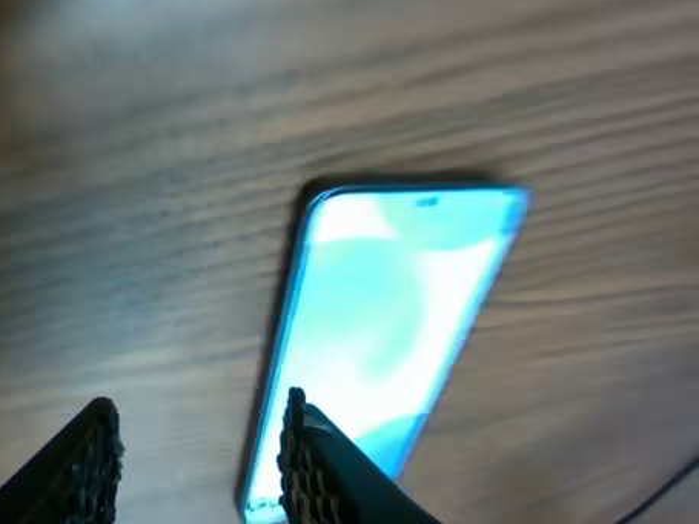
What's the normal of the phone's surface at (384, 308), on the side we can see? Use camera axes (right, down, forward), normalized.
x=0.46, y=0.54, z=-0.70

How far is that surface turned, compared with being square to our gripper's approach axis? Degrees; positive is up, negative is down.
-6

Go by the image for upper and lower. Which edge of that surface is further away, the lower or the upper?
Lower

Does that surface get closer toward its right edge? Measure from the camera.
No

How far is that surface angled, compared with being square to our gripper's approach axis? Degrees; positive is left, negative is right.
-15

